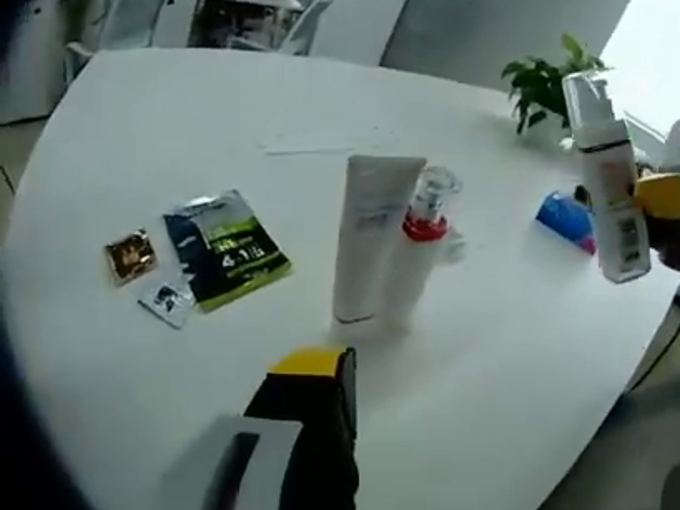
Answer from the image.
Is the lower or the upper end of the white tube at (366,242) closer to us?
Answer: Upper
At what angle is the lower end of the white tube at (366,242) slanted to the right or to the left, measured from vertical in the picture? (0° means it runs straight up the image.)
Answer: 11° left
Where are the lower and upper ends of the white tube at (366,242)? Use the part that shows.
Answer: (351,338) and (388,147)
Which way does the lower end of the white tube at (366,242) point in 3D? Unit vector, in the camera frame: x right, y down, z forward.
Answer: (-0.12, 0.76, 0.64)
